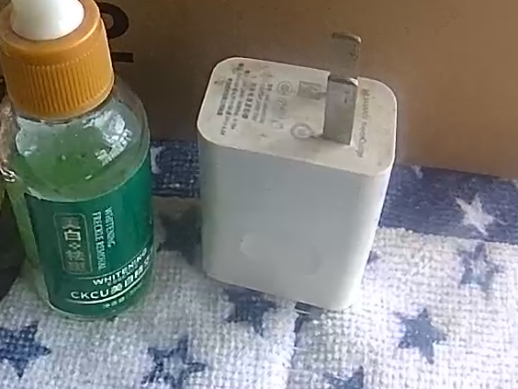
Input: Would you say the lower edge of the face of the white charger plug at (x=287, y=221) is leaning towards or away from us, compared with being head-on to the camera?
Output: Away from us.
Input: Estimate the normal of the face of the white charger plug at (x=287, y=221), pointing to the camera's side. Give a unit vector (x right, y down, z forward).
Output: (-0.19, 0.74, -0.65)
